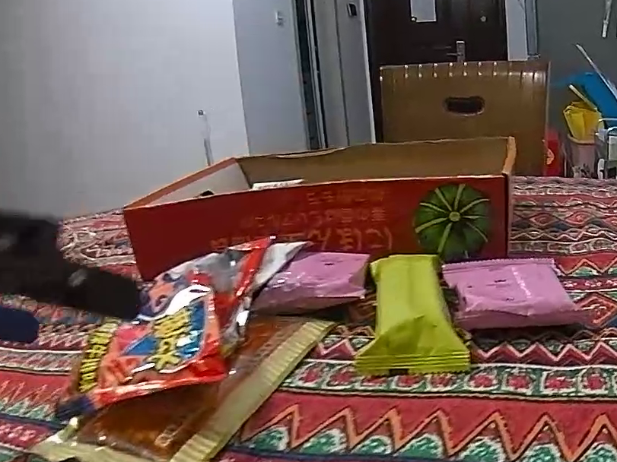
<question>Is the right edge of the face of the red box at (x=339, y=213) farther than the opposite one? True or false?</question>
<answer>False</answer>
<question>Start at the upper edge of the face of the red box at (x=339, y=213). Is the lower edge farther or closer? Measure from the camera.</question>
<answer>Farther</answer>
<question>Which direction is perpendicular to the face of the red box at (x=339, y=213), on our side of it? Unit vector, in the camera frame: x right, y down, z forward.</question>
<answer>x=-0.33, y=0.33, z=-0.89</answer>
